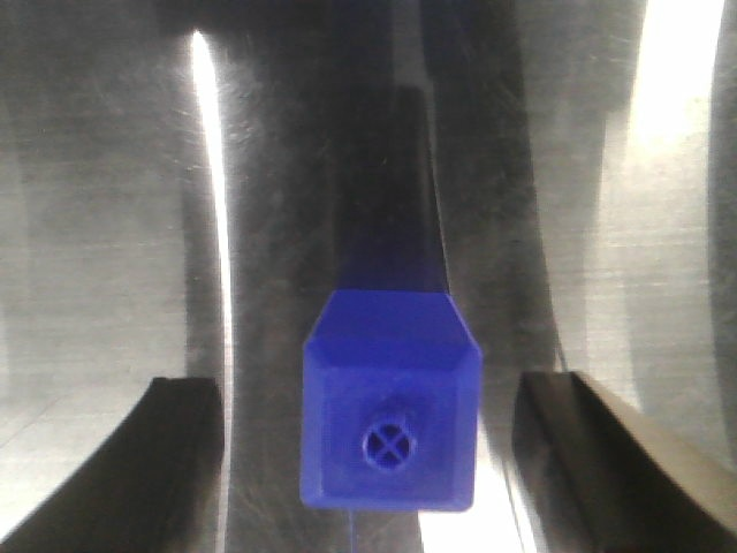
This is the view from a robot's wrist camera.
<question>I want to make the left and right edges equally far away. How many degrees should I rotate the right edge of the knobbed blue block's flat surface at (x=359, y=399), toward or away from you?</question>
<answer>0 degrees</answer>
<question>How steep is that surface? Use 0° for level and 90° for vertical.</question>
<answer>3 degrees</answer>
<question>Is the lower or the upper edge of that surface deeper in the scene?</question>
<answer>Lower</answer>
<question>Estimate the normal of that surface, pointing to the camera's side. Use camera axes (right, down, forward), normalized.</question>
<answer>x=0.01, y=0.11, z=-0.99</answer>
